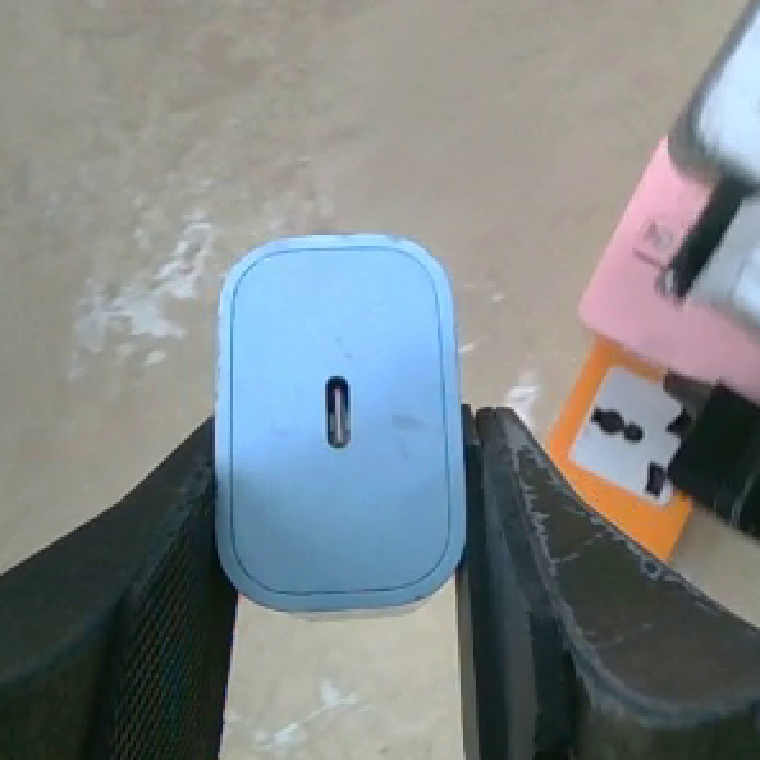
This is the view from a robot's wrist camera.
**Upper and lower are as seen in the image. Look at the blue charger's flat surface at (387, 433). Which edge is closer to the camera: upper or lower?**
lower

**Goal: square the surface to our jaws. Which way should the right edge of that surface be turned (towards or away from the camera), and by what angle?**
turn it 4° towards the camera

